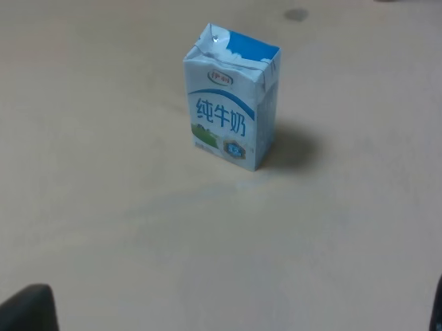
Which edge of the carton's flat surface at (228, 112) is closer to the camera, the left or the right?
the right edge

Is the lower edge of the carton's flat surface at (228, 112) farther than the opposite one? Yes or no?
yes

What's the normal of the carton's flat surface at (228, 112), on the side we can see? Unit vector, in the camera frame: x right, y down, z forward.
(-0.47, 0.71, -0.53)

